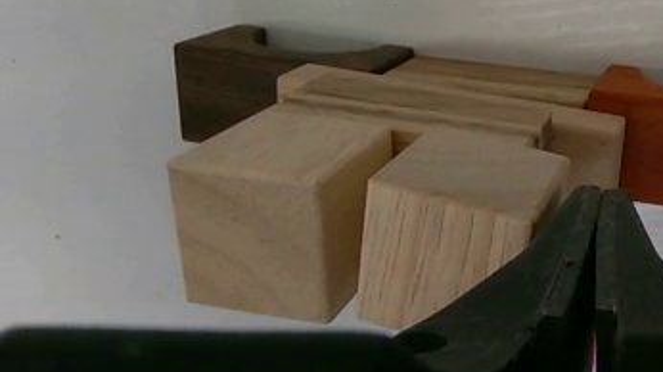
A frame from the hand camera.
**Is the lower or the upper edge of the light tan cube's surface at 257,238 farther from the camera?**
Lower

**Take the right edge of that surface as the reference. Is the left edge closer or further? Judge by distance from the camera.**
Further

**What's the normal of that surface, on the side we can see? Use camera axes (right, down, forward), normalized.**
(-0.48, 0.38, -0.79)

